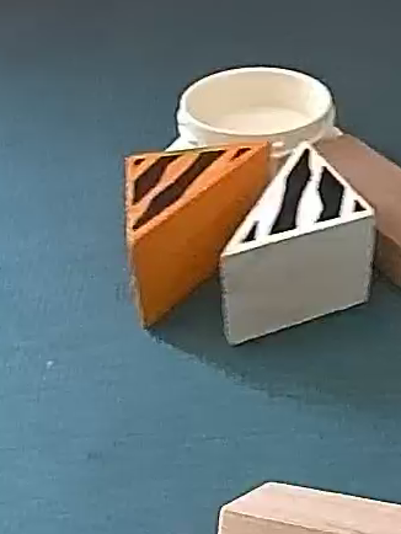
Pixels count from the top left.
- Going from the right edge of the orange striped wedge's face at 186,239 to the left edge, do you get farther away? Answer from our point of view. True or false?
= False.
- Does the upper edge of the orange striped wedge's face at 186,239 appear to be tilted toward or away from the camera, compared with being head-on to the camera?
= Toward the camera.
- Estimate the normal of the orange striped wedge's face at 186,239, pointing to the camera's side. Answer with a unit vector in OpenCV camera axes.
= (0.74, 0.34, -0.58)
